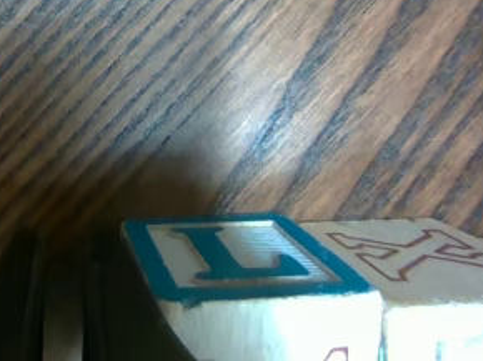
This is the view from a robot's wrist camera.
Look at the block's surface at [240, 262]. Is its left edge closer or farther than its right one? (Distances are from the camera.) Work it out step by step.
Normal (right, down, forward): [0.08, -0.95, -0.32]
Result: Closer

